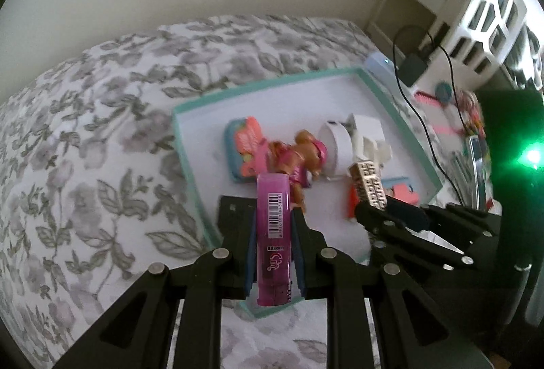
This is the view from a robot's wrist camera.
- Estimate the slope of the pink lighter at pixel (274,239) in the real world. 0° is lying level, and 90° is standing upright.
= 9°
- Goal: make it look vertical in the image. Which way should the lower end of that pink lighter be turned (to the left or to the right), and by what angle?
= 0°
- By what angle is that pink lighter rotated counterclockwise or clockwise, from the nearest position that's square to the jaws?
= 0°
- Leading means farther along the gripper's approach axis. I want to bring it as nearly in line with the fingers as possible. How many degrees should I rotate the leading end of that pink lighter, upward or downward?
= turn it 58° down
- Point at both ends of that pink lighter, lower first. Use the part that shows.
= (274,306) and (273,172)
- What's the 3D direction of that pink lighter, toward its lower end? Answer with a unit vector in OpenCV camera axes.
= (0.00, 0.98, -0.18)
